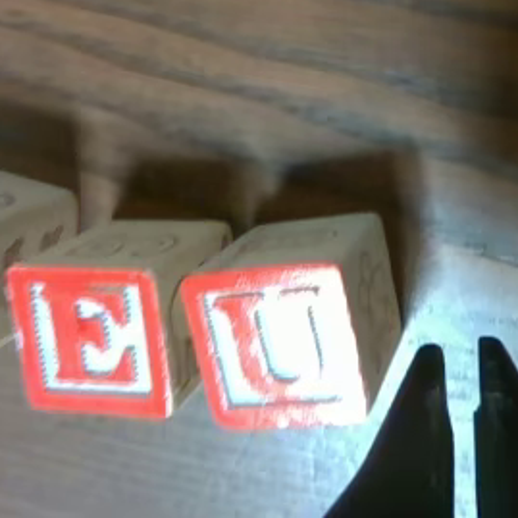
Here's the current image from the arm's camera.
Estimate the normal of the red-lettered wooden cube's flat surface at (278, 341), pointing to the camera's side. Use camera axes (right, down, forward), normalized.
x=-0.37, y=0.30, z=-0.88
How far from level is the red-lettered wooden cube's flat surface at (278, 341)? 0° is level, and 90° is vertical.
3°
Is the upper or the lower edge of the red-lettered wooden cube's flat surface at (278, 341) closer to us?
upper
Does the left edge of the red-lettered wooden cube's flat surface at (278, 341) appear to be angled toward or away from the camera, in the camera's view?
away
